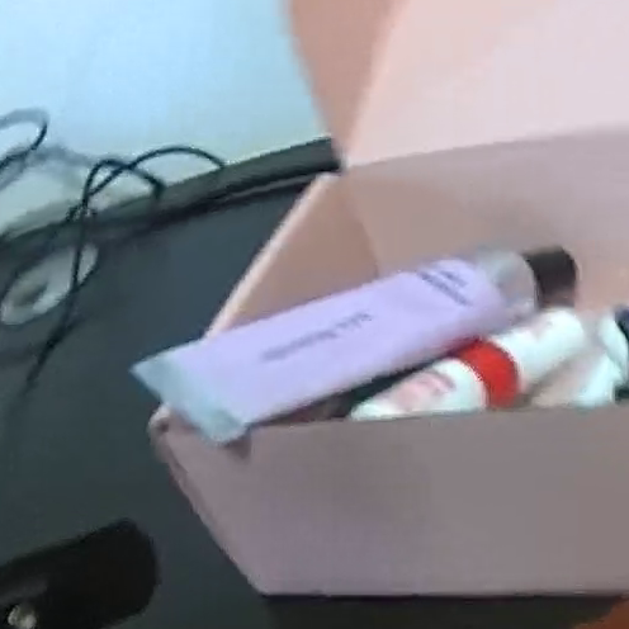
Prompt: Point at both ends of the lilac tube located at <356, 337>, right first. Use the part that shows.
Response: <572, 267> and <147, 418>

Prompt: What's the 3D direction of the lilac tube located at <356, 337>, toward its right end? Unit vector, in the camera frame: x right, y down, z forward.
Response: x=0.84, y=-0.26, z=0.47

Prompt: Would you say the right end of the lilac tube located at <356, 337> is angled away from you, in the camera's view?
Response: Yes.

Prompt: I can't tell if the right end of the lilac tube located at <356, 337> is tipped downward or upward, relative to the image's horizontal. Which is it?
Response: Up.

